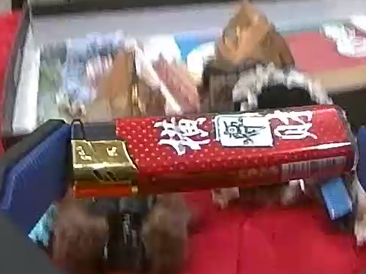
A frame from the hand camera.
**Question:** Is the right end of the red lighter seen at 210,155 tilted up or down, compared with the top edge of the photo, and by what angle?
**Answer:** 5 deg up.

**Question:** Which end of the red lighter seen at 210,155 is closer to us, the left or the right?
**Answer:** The left end.

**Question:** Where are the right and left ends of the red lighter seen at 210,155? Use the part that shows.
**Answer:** 352,140 and 67,163

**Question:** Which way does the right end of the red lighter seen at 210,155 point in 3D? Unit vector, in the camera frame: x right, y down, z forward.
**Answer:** [0.99, -0.07, 0.13]

